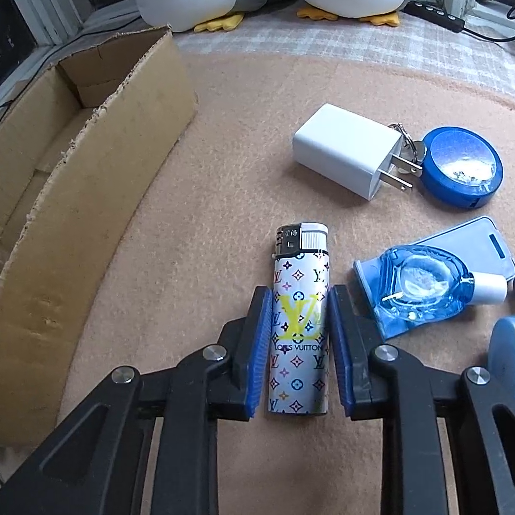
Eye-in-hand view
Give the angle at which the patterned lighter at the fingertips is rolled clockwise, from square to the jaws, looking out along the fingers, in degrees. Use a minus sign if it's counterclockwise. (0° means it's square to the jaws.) 1
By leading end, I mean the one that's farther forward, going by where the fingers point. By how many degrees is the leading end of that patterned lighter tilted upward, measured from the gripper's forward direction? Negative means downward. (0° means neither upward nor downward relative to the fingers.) 52
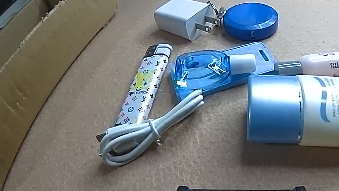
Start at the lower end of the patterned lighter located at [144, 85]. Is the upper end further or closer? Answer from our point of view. further
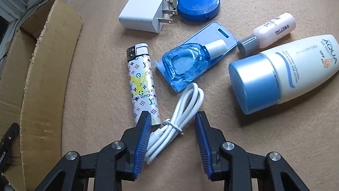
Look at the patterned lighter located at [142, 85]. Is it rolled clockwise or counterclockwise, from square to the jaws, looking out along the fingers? CCW
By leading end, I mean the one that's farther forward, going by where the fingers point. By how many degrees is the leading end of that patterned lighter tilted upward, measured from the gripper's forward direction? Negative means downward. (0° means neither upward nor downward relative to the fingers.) 53
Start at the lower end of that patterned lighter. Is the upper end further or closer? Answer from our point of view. further
